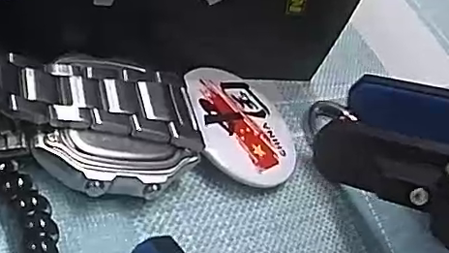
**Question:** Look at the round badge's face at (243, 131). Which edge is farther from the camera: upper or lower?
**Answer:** the upper edge

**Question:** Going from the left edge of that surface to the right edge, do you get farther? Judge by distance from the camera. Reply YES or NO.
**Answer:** YES

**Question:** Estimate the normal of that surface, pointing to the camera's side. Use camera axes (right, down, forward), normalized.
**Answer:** (0.54, -0.63, -0.56)

